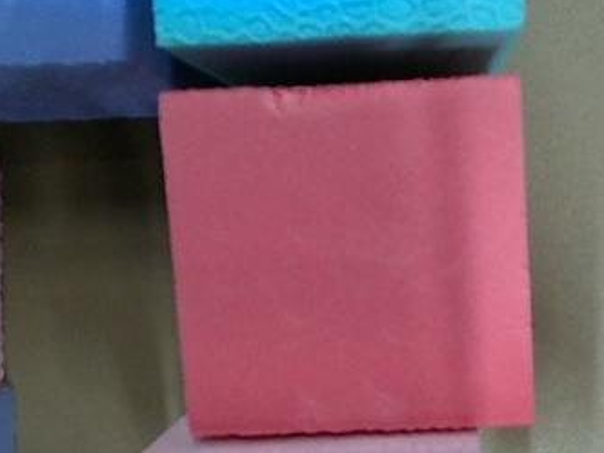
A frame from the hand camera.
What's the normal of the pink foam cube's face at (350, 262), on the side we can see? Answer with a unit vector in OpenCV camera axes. x=-0.15, y=0.03, z=-0.99
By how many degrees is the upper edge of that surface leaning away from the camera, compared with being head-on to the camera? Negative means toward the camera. -5
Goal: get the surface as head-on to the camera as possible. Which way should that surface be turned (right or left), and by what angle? Turn it 5 degrees right
